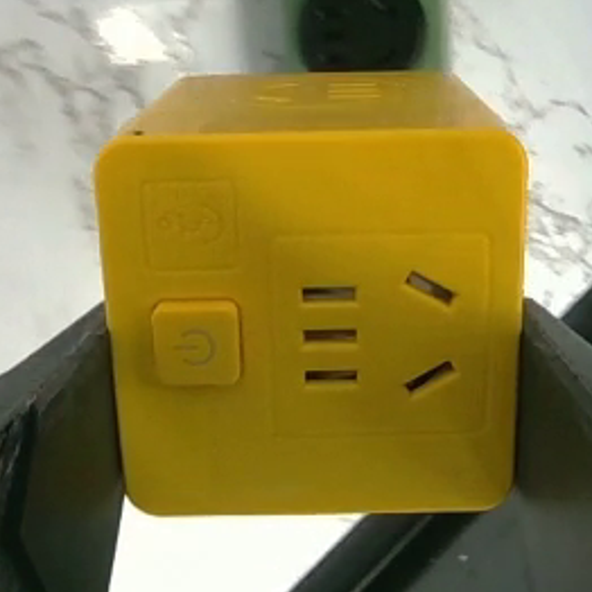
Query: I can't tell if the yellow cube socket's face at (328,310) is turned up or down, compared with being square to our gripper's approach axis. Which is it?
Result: Up
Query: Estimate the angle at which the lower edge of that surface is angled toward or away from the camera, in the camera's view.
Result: Away from the camera by 20°
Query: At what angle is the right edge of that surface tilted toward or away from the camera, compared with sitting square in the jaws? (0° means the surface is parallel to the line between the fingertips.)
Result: Away from the camera by 2°
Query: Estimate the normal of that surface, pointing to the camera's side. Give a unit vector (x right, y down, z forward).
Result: [-0.01, 0.33, -0.95]
